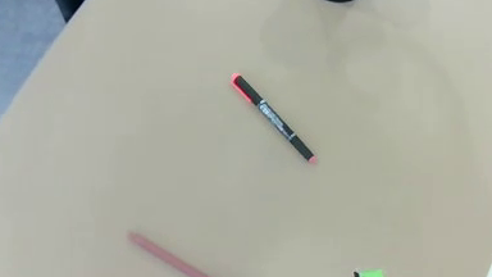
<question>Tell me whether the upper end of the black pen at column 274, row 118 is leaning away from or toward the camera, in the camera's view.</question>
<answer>Away.</answer>
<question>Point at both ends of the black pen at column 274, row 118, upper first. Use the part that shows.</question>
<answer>column 233, row 75 and column 315, row 161</answer>
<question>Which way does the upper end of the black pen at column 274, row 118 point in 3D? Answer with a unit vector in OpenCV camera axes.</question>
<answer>(-0.66, -0.71, 0.25)</answer>
